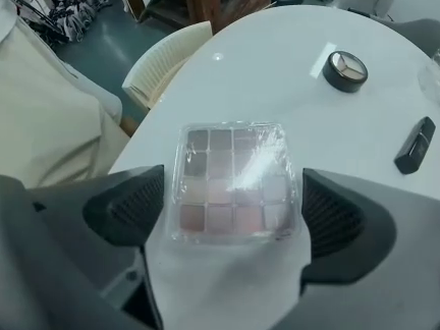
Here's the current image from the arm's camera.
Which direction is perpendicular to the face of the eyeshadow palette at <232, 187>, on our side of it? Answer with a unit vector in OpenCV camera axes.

[-0.10, -0.18, -0.98]

